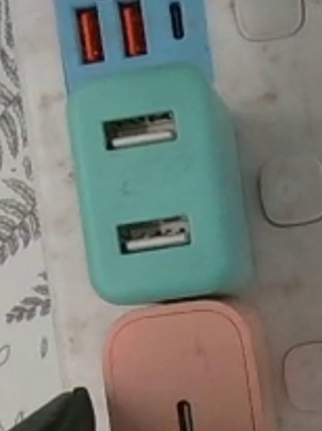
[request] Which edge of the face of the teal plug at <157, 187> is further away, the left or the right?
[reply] The left edge
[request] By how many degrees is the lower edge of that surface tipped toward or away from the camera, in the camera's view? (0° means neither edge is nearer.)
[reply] Toward the camera by 7 degrees
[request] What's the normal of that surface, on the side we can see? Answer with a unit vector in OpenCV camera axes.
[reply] x=-0.17, y=-0.08, z=-0.98
